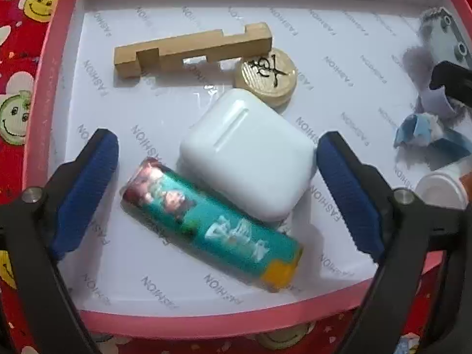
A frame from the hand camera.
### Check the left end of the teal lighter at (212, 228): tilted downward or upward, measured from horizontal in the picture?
Upward

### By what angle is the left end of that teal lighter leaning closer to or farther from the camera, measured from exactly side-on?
8° closer to the camera

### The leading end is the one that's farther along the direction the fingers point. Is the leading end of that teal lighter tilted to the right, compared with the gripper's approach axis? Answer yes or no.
No

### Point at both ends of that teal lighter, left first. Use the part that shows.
(132, 175) and (296, 271)

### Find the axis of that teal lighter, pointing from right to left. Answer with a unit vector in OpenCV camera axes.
x=-0.84, y=-0.53, z=-0.09

